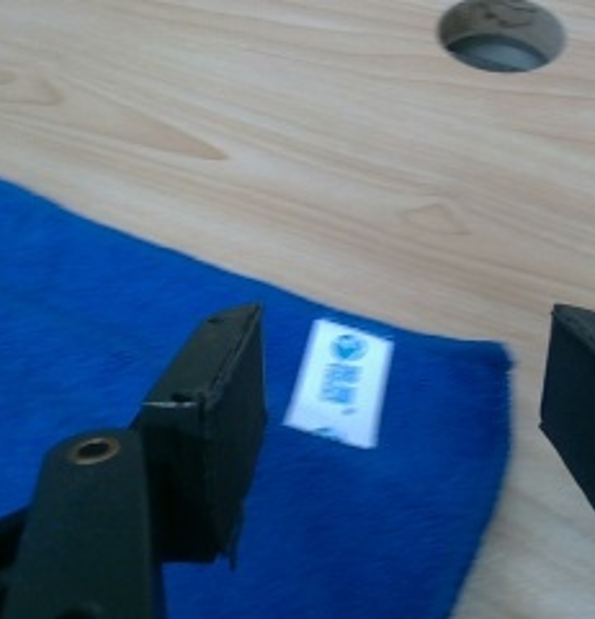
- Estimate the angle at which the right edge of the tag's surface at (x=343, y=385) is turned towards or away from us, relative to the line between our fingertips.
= towards us by 1°
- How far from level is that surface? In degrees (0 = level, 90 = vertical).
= 1°
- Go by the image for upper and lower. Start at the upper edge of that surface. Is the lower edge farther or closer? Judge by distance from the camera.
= closer
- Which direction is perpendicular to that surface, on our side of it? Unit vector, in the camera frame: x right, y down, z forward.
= (-0.09, -0.52, -0.85)
